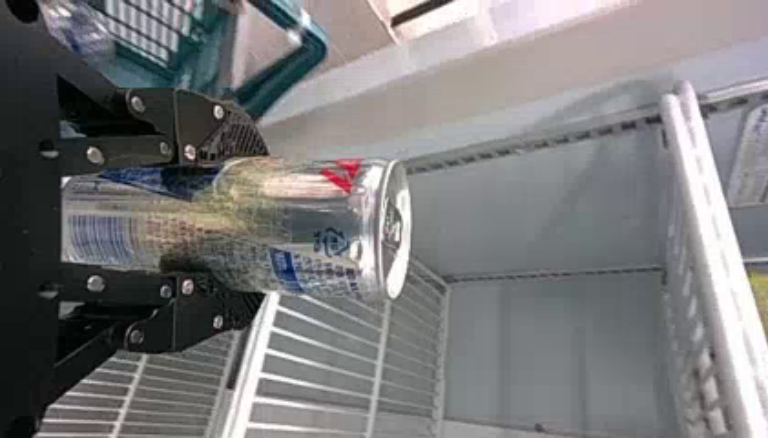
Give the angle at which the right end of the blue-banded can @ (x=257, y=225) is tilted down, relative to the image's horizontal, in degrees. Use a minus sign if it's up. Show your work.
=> Ends: right (x=410, y=237); left (x=61, y=210)
Result: 4
